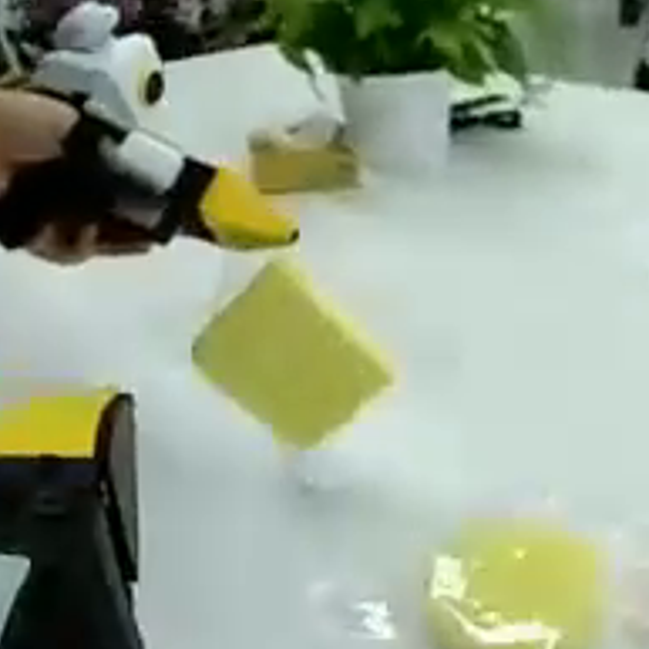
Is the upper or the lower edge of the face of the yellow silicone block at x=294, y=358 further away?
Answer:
lower
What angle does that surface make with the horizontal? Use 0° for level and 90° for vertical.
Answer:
74°
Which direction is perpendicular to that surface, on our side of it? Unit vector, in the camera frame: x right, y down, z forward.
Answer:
[-0.05, 0.25, -0.97]
